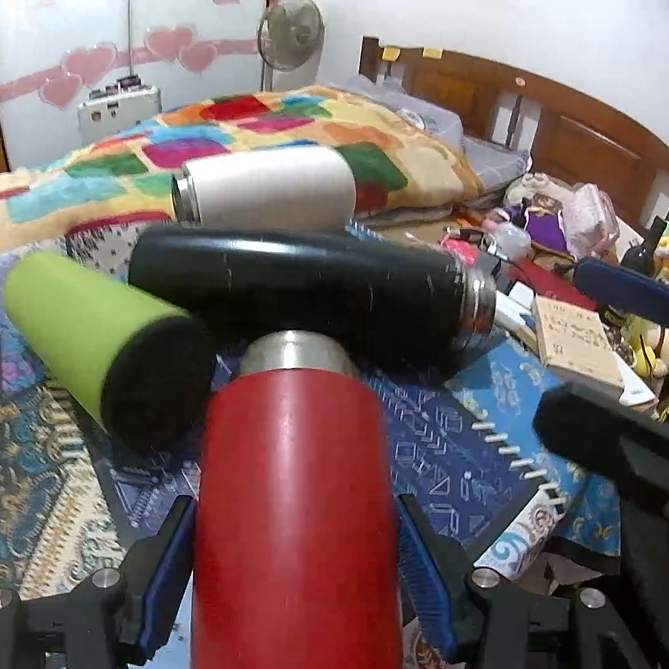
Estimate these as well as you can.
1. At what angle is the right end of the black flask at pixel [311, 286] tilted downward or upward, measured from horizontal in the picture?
9 degrees downward
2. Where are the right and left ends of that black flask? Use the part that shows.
[492, 325] and [129, 266]
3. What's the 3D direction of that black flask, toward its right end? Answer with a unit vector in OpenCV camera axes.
(0.98, 0.18, 0.00)
